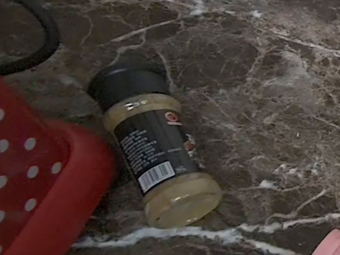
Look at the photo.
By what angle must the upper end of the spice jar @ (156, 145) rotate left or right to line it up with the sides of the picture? Turn it right by 21°.
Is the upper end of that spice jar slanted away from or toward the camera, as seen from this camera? Away from the camera.
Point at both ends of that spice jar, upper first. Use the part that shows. (123, 62) and (187, 224)
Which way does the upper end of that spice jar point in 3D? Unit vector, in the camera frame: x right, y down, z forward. x=-0.27, y=-0.81, z=0.53
